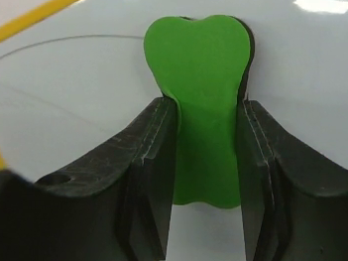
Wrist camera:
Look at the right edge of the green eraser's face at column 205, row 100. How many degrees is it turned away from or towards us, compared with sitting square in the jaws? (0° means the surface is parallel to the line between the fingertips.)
Towards by 7 degrees

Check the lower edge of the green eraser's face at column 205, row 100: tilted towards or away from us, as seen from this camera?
Away

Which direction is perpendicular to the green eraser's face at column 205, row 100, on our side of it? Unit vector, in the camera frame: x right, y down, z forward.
(-0.19, 0.32, -0.93)

